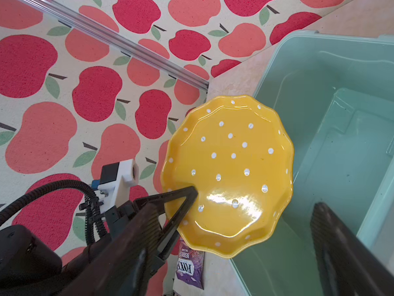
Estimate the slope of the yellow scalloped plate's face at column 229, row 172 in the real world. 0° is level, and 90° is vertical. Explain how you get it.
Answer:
Normal (right, down, forward): [-0.47, -0.16, -0.87]
Up: [-0.83, -0.25, -0.49]
Result: 31°
